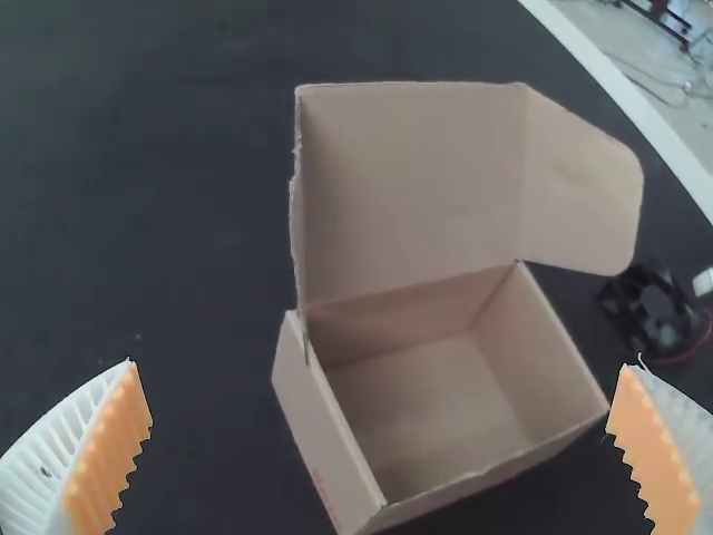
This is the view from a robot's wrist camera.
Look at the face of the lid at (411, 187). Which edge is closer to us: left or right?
the left edge
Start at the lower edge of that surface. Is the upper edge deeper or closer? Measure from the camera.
closer
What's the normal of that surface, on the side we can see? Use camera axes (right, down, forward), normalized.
x=0.42, y=0.39, z=-0.82
